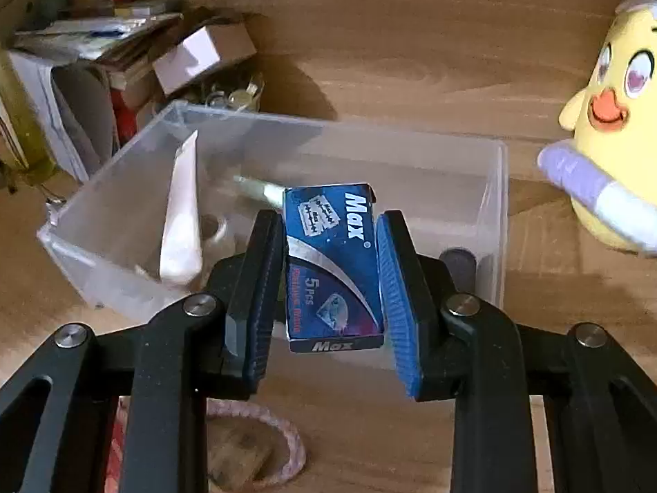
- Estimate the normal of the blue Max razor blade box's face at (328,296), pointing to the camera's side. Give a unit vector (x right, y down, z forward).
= [0.08, -0.30, -0.95]
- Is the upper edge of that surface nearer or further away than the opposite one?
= Further away.
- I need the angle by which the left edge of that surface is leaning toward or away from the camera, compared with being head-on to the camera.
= Toward the camera by 4°.
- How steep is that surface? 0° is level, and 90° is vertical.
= 24°.
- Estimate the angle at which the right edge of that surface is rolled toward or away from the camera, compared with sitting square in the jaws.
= Away from the camera by 4°.
